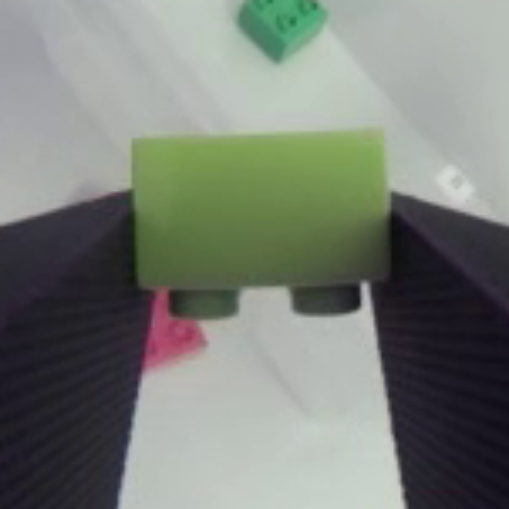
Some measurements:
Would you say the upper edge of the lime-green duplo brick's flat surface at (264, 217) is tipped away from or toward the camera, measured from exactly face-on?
toward the camera
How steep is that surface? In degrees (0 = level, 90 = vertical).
32°
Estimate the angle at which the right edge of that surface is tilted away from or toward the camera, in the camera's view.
2° toward the camera
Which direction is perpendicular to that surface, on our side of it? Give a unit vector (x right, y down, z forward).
[-0.04, 0.22, -0.97]
